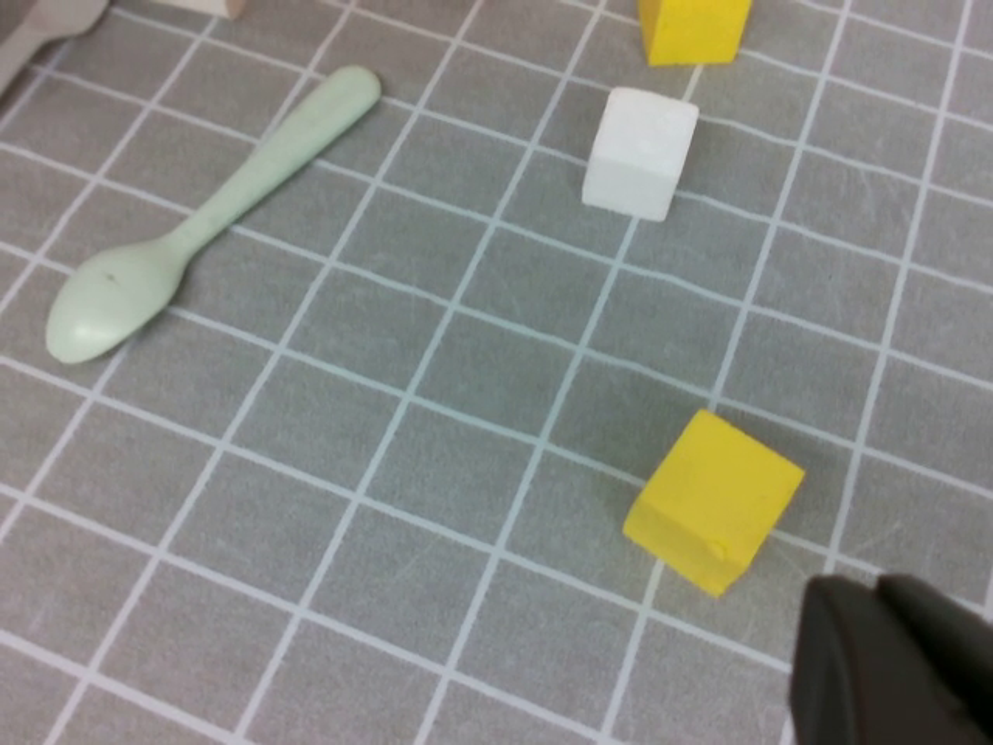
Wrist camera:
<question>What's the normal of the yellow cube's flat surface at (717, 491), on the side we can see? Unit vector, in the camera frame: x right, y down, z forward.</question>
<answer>(0.02, -0.44, -0.90)</answer>
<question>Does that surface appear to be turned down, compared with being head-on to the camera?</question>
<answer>no</answer>
